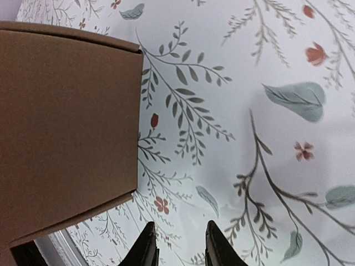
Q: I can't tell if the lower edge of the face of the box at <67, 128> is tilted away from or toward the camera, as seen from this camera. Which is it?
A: away from the camera
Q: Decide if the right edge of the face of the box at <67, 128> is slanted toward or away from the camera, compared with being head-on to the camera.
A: away from the camera
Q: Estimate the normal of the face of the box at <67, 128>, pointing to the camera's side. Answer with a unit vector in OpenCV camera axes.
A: (0.84, 0.19, -0.50)
